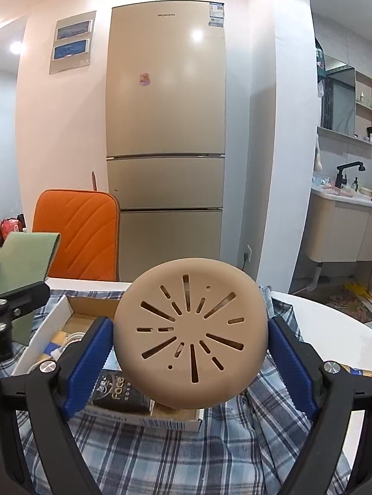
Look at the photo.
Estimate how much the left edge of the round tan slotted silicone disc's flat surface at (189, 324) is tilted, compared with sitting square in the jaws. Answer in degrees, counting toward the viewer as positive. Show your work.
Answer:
Normal (right, down, forward): x=-0.07, y=-0.53, z=-0.84
Line between the fingertips: x=1.00, y=0.00, z=-0.01
Result: -4
